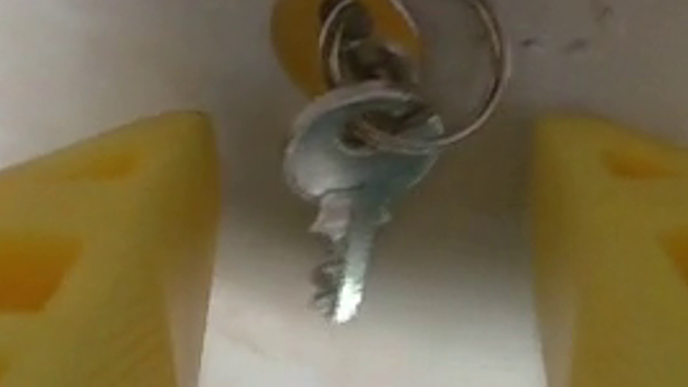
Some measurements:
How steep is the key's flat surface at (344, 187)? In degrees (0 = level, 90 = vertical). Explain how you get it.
Normal (right, down, forward): [-0.08, 0.69, -0.72]
Up: [-0.12, 0.62, -0.78]
Result: 6 degrees
